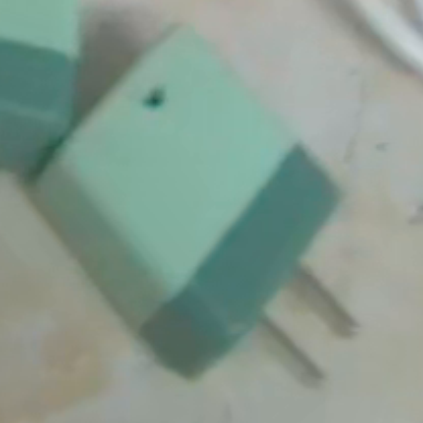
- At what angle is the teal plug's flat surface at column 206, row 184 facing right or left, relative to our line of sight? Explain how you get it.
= Normal (right, down, forward): [0.34, -0.29, -0.89]
Result: Right by 21 degrees.
